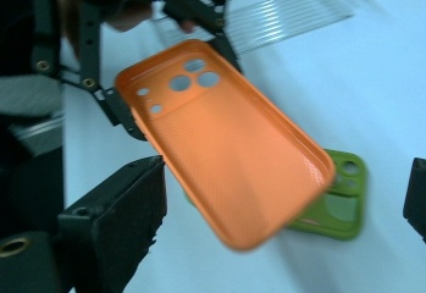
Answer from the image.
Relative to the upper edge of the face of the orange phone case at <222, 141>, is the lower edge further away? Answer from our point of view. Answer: no
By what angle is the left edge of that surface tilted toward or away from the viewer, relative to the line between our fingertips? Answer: away from the viewer by 2°
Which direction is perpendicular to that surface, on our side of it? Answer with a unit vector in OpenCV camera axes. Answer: x=-0.18, y=-0.52, z=-0.84
